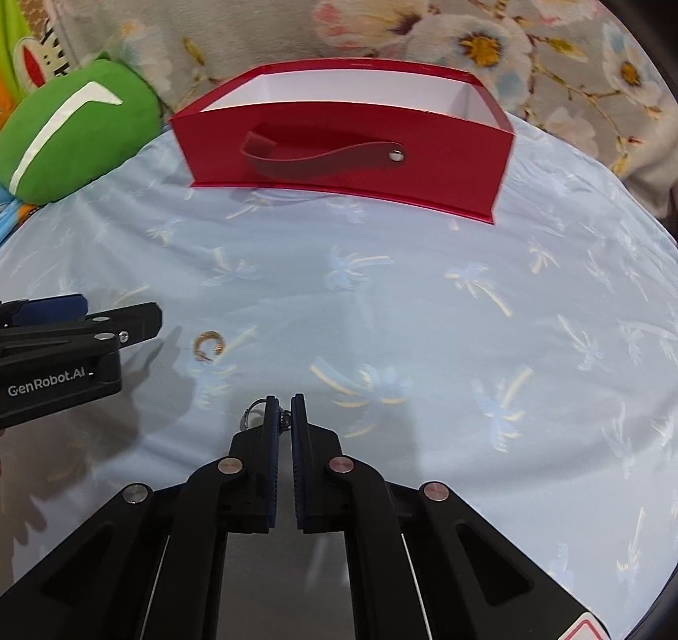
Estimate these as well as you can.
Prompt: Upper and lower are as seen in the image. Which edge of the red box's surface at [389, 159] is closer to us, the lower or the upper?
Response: the upper edge

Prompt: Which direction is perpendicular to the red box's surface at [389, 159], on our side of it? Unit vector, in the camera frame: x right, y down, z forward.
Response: (-0.27, 0.82, -0.50)

